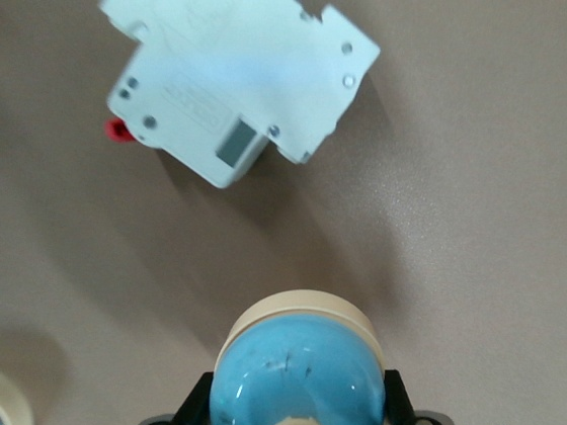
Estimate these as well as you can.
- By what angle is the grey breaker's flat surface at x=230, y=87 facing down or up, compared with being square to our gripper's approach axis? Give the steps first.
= Normal (right, down, forward): x=-0.08, y=0.20, z=-0.98
Fingers: x=0.10, y=-0.04, z=0.99
Result: 10° down
